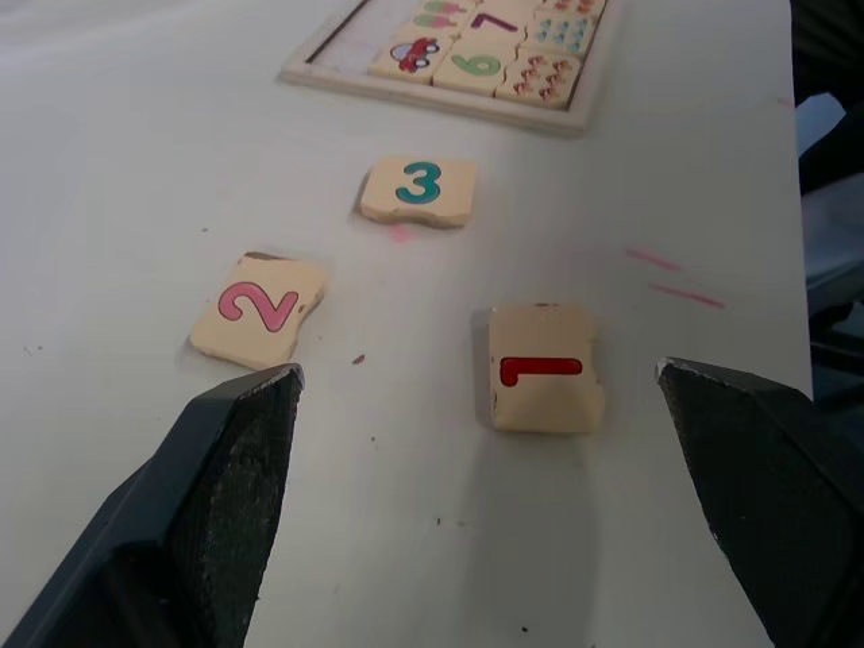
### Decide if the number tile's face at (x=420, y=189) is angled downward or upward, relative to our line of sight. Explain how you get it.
Normal (right, down, forward): (-0.03, -0.59, -0.81)
Result: Upward

